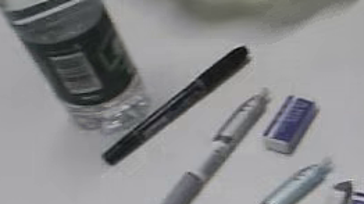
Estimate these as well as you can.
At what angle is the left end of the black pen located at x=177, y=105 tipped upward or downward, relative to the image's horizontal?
38° down
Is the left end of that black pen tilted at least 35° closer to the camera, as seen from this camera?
nope
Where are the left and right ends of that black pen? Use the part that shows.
x=106, y=161 and x=247, y=50
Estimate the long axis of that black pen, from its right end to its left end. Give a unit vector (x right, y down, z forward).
(-0.73, 0.60, -0.33)
